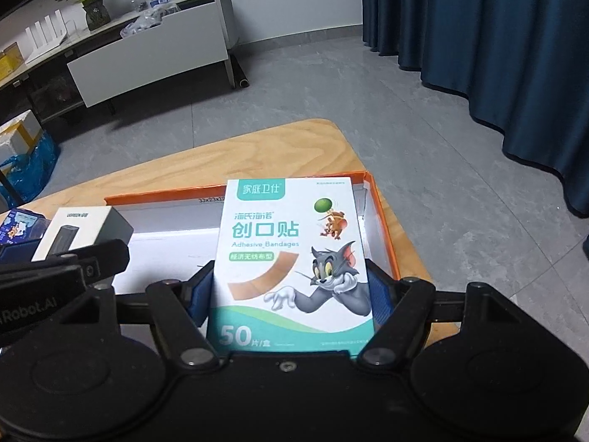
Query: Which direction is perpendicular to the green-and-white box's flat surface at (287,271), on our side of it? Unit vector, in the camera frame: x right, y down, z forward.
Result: [-0.02, -0.60, -0.80]
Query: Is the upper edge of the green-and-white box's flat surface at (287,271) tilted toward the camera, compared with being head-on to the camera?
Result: no
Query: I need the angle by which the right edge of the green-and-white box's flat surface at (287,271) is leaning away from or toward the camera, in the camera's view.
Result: 2° toward
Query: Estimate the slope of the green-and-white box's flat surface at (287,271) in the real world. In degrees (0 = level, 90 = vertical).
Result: 5°
